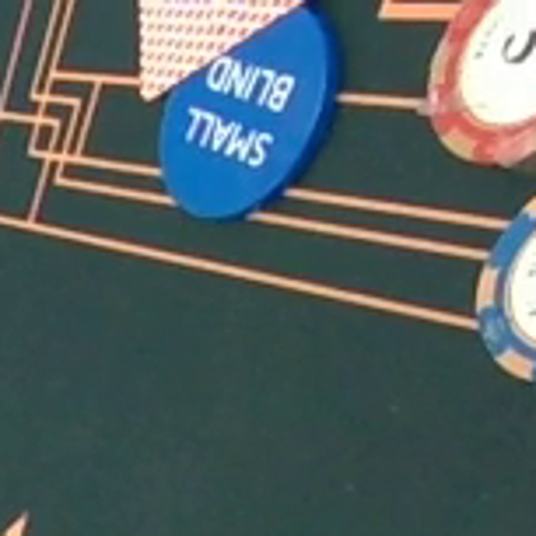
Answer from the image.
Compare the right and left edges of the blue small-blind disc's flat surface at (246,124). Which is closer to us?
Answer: right
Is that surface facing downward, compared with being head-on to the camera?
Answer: no
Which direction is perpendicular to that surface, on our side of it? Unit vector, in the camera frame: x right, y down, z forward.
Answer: [-0.66, -0.14, -0.74]
